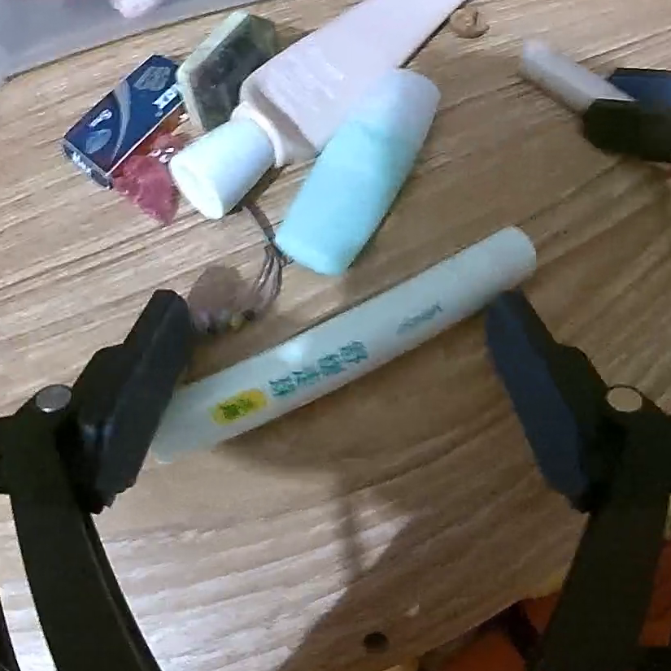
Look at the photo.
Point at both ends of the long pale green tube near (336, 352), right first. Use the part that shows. (529, 237) and (134, 446)
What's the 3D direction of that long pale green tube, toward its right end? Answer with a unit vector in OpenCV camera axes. [0.87, -0.47, 0.17]
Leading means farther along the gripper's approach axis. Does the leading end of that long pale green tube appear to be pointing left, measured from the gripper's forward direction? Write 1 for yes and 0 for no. 0
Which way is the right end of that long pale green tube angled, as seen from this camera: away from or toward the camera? Away from the camera
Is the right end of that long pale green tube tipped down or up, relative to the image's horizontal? Up
